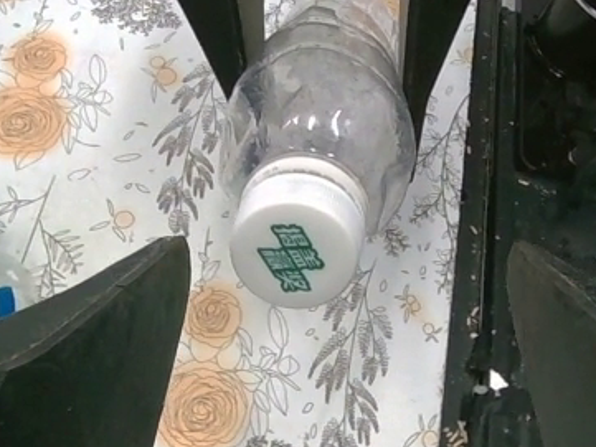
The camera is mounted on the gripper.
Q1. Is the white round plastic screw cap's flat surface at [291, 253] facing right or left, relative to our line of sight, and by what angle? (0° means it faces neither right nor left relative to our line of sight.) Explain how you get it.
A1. Normal (right, down, forward): (-0.09, 0.52, -0.85)
Result: left by 7 degrees

